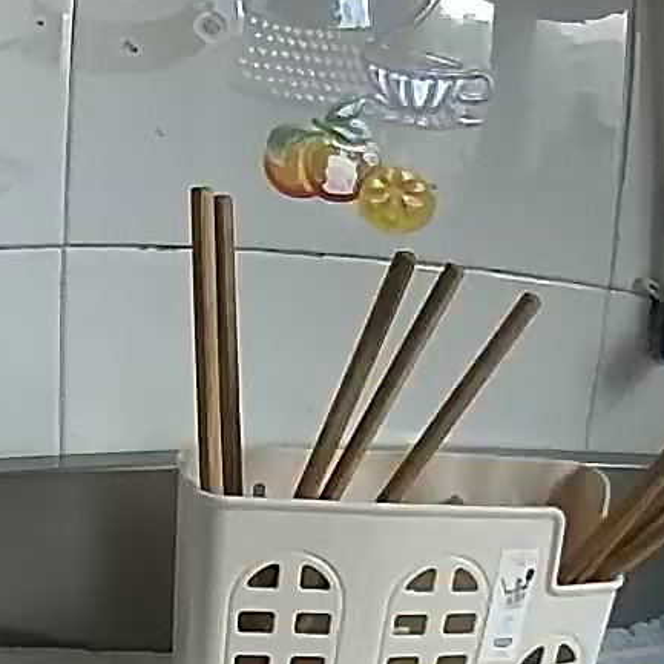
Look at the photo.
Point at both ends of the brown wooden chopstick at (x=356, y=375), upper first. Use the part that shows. (x=408, y=252) and (x=303, y=499)
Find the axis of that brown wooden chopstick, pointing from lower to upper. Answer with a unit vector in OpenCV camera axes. x=0.35, y=-0.87, z=-0.35
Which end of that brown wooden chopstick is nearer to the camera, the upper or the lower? the upper end
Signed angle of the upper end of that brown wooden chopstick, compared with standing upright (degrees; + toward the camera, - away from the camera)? 12
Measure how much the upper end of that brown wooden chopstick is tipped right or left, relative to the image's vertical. right by 23 degrees
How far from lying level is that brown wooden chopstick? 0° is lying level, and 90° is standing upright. 70 degrees
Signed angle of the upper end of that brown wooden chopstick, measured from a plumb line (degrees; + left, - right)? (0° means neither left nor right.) -16
